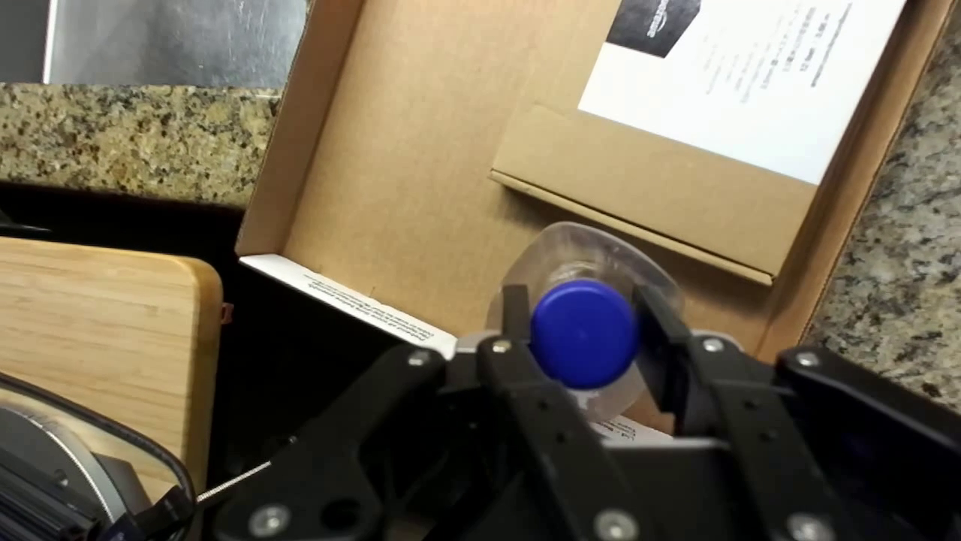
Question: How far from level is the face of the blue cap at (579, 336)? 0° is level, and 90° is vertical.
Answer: 17 degrees

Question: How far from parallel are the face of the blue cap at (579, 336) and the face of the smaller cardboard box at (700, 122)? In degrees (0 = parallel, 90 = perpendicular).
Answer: 17 degrees

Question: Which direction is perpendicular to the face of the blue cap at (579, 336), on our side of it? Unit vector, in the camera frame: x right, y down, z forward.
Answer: (-0.05, -0.07, -1.00)

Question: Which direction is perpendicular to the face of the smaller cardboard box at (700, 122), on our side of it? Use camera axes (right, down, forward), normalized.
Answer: (-0.34, -0.03, -0.94)

